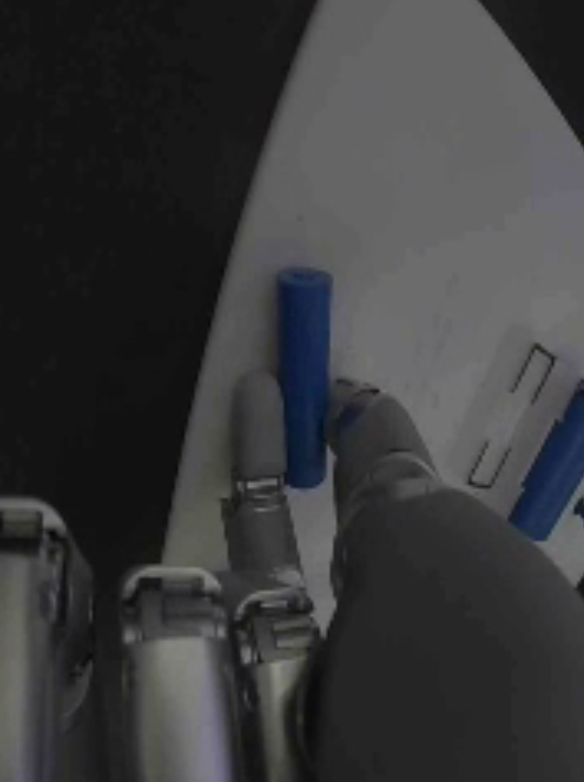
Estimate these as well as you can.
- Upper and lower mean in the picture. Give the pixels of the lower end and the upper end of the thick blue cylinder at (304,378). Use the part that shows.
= (304,487) and (304,268)
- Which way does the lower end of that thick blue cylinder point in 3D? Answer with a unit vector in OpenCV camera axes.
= x=0.02, y=0.86, z=0.51
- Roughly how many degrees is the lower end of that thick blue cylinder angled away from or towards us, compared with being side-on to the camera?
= 31 deg away
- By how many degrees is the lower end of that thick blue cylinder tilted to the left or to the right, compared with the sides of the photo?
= 0 deg
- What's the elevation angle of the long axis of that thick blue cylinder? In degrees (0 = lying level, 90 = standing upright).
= 2 deg
